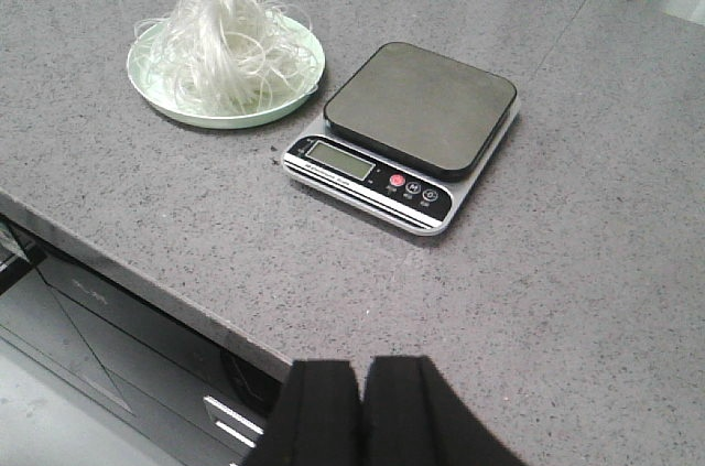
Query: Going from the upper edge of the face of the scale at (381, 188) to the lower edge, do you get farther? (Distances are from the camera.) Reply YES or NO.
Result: NO
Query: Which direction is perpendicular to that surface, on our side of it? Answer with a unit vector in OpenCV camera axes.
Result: [0.01, -0.56, -0.83]
